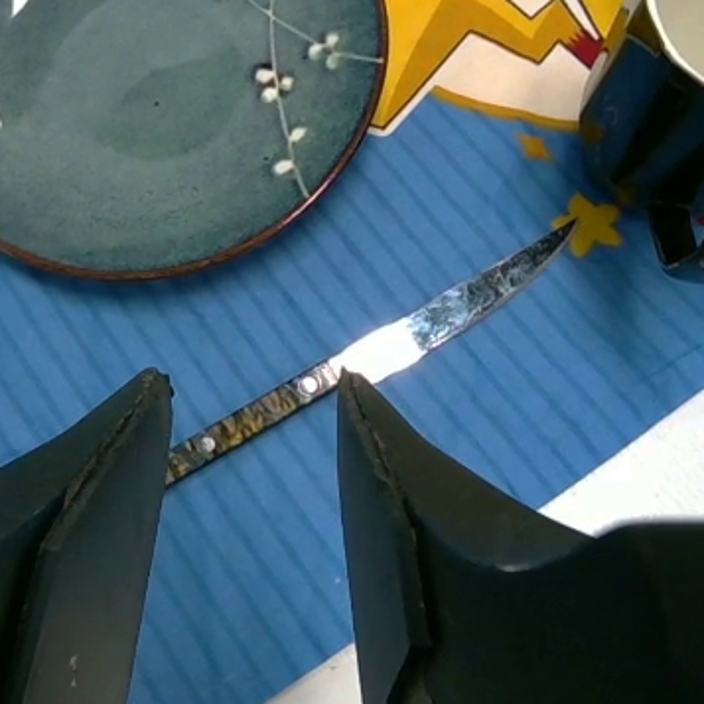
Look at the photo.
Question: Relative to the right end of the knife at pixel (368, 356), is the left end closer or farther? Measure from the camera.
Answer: Closer.

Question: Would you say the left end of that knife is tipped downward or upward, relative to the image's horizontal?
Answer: Down.

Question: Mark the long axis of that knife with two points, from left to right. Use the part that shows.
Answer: (159, 470) and (585, 238)

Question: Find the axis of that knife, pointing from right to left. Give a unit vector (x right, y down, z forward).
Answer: [-0.87, 0.47, -0.13]

